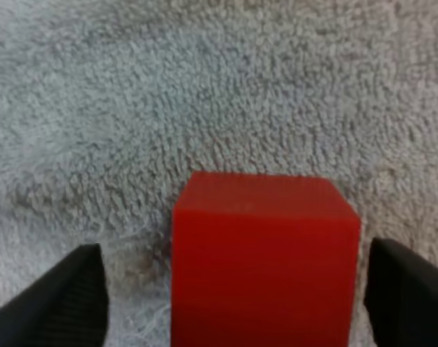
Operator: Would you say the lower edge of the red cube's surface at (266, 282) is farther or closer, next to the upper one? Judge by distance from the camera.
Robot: Farther
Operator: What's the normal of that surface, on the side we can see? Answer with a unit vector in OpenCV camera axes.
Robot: x=-0.02, y=0.16, z=-0.99
